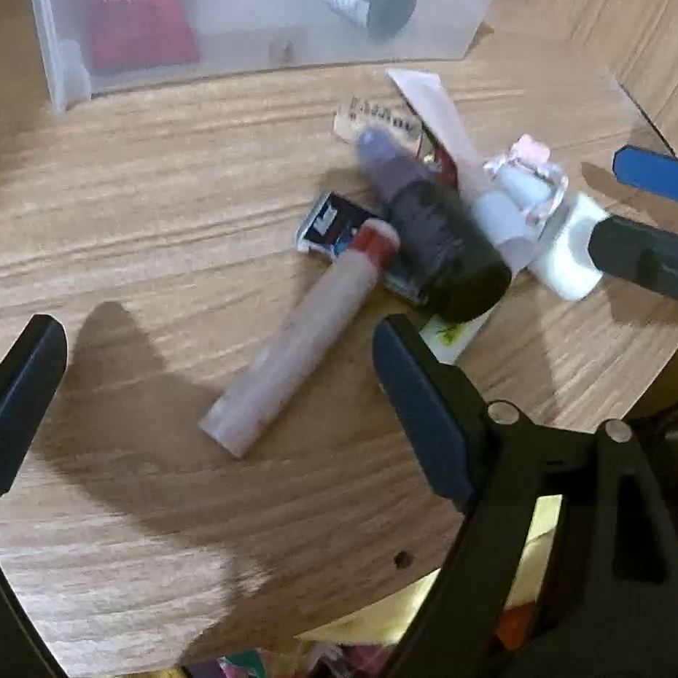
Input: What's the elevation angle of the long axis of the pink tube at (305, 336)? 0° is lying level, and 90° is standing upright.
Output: 9 degrees
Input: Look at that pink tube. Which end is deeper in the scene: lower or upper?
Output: upper
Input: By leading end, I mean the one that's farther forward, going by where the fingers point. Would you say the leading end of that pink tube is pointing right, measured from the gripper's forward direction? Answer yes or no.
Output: yes
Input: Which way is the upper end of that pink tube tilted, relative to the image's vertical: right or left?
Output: right
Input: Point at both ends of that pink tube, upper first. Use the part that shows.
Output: (388, 223) and (215, 442)
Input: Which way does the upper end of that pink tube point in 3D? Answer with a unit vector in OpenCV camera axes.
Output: x=0.56, y=-0.77, z=0.32
